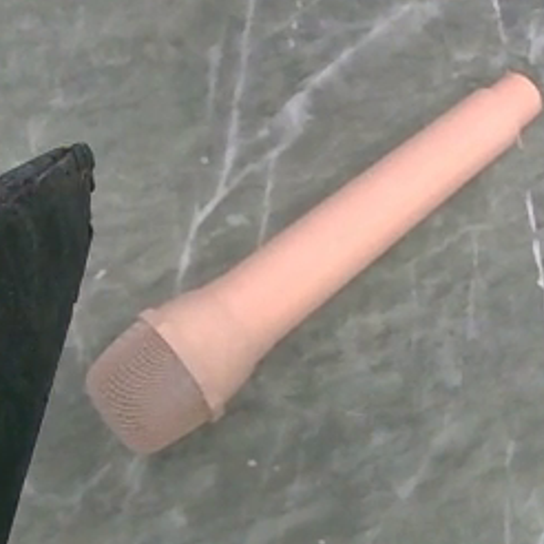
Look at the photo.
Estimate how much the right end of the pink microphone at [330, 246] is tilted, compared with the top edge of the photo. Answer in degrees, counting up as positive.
39
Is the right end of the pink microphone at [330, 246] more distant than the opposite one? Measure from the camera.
Yes
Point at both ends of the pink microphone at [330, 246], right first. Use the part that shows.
[532, 82] and [108, 425]
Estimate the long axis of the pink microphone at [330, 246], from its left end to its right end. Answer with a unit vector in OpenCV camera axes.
x=0.75, y=-0.58, z=0.33
